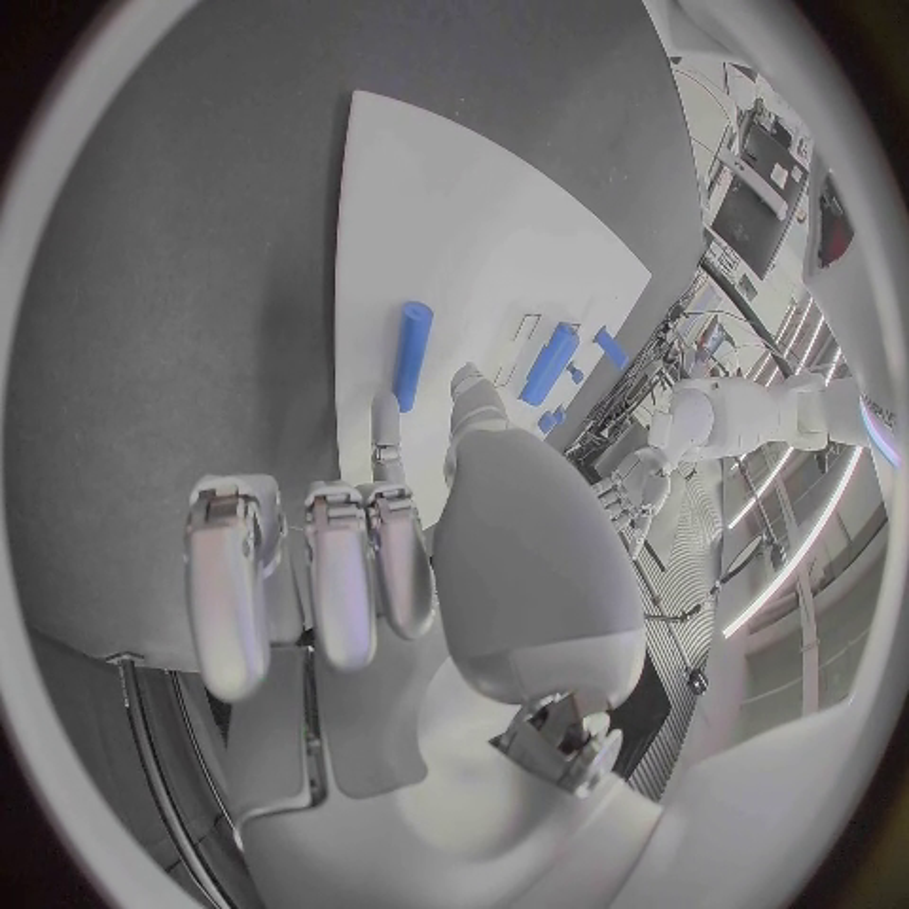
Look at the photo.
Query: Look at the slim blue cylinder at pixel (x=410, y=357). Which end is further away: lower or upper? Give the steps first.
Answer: Ends: upper (x=420, y=302); lower (x=401, y=411)
Axis, lower to upper (right, down, forward): (0.28, -0.60, -0.75)
Result: lower
